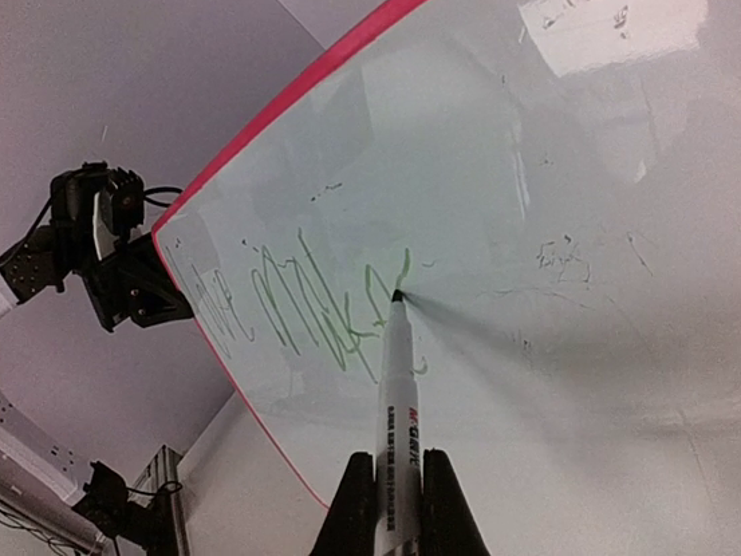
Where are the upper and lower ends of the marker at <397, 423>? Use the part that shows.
<397, 291> and <399, 555>
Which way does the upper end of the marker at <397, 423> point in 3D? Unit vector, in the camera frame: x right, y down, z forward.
x=0.05, y=-0.49, z=0.87
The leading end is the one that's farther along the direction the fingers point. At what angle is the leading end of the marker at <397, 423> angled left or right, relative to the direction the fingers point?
1 deg left
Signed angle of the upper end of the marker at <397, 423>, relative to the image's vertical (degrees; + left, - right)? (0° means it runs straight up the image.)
0
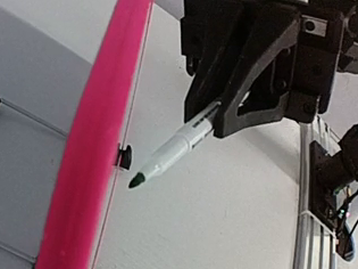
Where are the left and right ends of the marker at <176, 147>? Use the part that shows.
<130, 188> and <222, 105>
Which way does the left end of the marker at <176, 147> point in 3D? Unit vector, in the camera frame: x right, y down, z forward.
x=-0.52, y=0.45, z=-0.72
